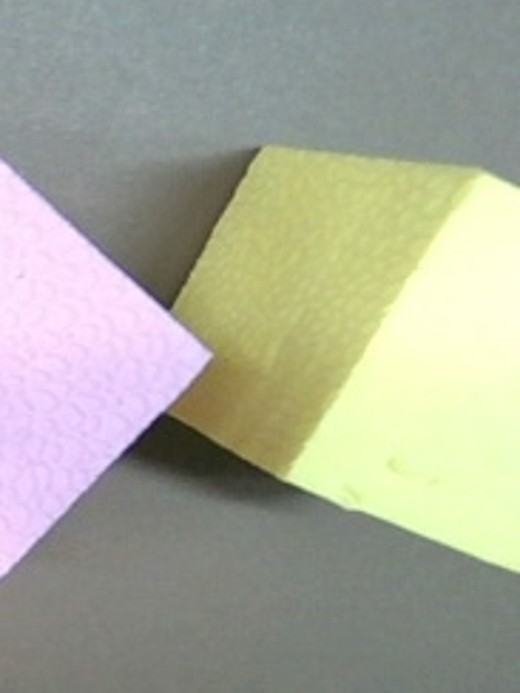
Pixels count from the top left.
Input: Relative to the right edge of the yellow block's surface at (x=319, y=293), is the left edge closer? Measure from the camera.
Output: no
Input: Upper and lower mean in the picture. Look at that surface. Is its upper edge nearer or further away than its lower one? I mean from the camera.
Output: further away
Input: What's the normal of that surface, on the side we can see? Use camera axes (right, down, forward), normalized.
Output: (-0.71, -0.38, -0.59)
